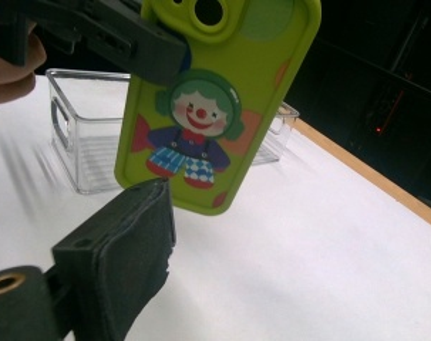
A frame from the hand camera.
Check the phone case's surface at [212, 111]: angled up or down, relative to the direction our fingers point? Down.
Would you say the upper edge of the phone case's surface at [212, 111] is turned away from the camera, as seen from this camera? No.
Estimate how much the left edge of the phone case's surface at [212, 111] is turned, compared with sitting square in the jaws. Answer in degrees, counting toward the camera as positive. 0
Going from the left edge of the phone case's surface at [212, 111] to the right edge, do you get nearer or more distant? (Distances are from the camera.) Nearer.
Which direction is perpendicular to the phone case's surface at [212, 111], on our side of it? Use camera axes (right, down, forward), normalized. x=-0.17, y=0.58, z=-0.80
